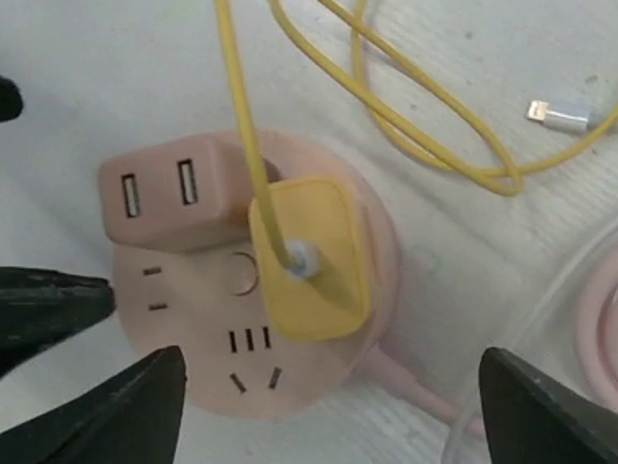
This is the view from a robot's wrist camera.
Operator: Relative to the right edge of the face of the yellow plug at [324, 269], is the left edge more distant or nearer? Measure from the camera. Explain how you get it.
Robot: Normal (right, down, forward): x=-0.24, y=-0.05, z=-0.97
Result: more distant
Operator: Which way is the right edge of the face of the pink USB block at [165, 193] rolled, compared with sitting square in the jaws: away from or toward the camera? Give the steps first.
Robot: Normal (right, down, forward): x=-0.31, y=-0.08, z=-0.95
Line between the fingertips: x=1.00, y=0.00, z=-0.05
Result: toward
